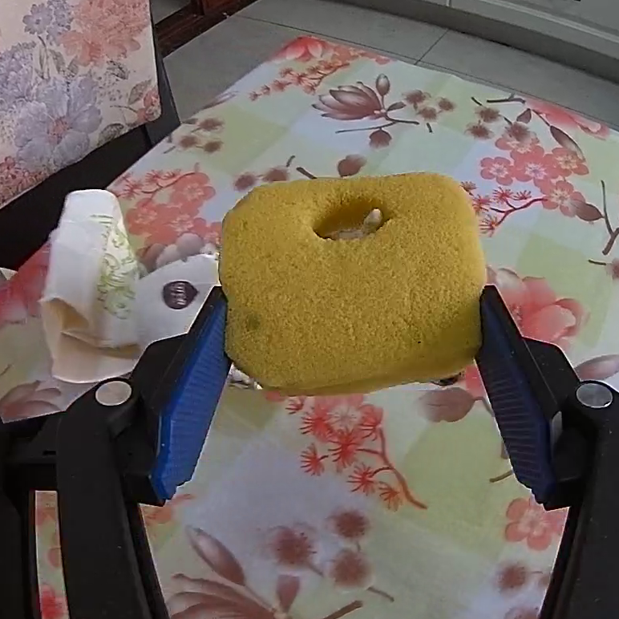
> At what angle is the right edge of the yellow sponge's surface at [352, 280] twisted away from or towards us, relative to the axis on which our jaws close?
towards by 2°
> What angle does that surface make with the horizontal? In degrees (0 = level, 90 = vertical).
13°
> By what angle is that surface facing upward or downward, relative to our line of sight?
up by 21°
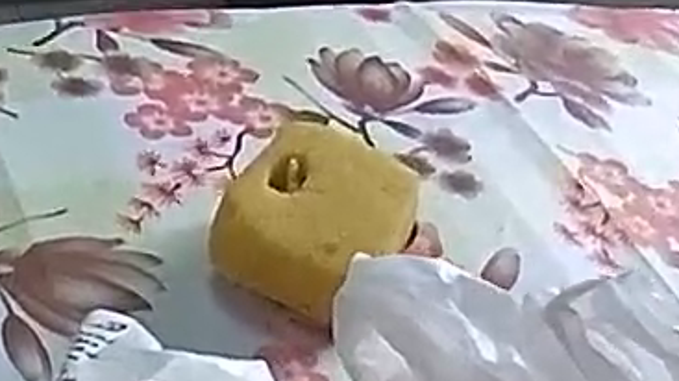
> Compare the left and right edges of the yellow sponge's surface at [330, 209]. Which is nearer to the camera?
left
